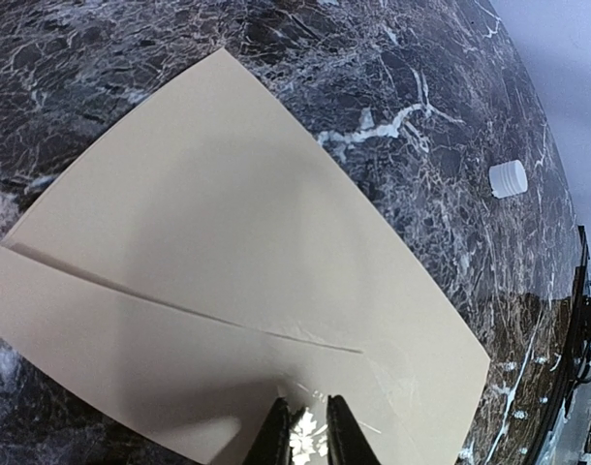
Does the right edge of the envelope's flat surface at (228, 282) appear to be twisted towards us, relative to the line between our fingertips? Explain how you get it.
Normal (right, down, forward): [0.54, -0.14, -0.83]
Line between the fingertips: [1.00, -0.02, -0.03]
Result: No.
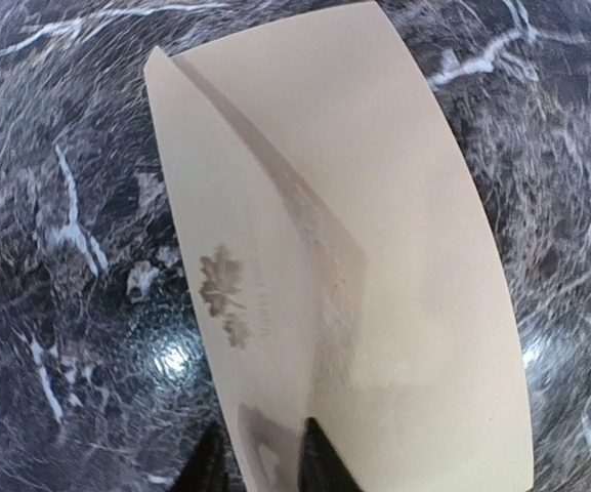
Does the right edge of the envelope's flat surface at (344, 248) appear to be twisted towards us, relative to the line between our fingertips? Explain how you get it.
Normal (right, down, forward): [-0.08, -0.14, -0.99]
Line between the fingertips: [0.99, -0.02, 0.10]
Result: Yes.
